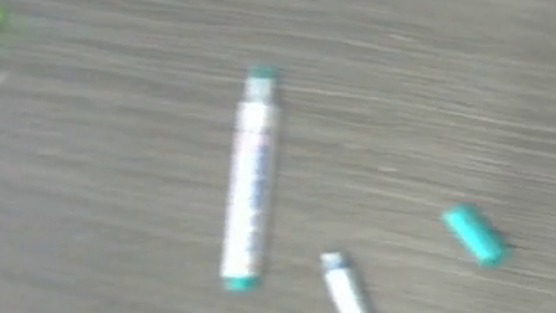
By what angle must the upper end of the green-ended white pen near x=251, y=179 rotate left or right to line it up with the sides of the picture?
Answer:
turn it 7 degrees left
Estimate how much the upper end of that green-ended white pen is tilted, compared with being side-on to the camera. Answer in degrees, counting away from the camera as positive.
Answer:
6
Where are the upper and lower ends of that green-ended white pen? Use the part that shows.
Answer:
x=264, y=66 and x=238, y=290
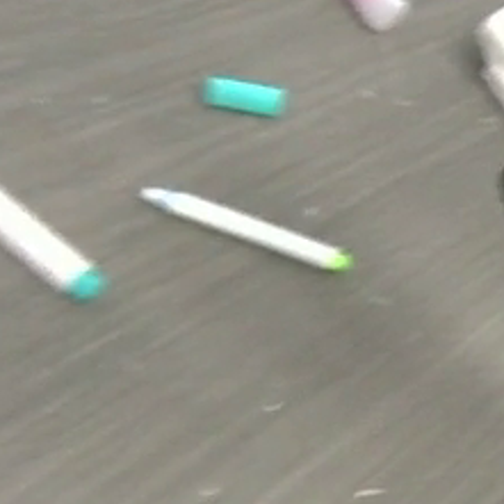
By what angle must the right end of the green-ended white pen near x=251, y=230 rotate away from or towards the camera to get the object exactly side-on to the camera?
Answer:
turn it 4 degrees towards the camera
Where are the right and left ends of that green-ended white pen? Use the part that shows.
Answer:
x=351, y=266 and x=142, y=190
